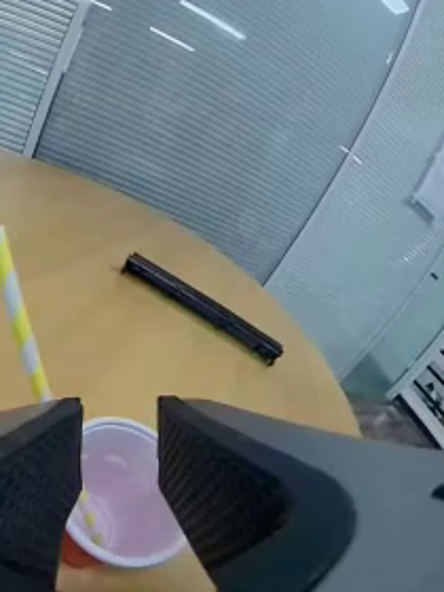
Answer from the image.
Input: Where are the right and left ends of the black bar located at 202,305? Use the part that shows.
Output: 281,355 and 128,258
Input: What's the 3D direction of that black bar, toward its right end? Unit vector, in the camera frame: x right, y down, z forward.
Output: x=0.84, y=0.53, z=0.12
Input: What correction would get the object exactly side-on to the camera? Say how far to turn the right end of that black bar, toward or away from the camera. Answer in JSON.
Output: {"turn": "toward", "degrees": 5}
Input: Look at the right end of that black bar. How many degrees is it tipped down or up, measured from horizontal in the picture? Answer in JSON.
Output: {"direction": "down", "degrees": 32}
